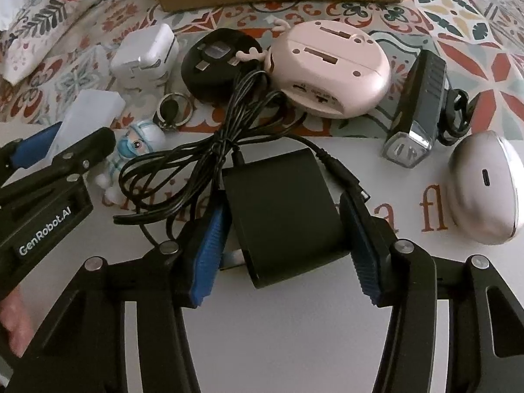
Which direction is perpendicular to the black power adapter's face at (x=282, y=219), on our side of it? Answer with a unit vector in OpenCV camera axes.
(-0.04, -0.34, -0.94)
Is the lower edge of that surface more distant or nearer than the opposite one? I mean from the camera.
Nearer.
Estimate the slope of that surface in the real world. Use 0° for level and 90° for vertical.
6°.
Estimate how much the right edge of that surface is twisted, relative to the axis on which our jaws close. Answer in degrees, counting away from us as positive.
2
